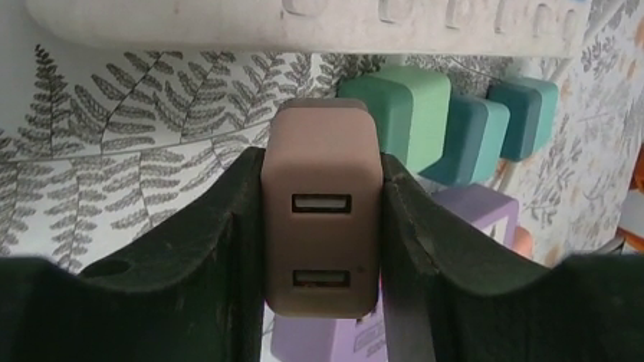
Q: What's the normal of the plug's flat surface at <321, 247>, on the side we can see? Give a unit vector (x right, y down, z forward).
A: [-0.06, 0.37, -0.93]
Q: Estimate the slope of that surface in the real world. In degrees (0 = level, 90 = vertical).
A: 51 degrees
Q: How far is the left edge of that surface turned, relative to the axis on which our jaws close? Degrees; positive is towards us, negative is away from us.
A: -3
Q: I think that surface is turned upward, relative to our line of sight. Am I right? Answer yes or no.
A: no
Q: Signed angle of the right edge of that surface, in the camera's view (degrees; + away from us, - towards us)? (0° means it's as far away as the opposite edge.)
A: -4
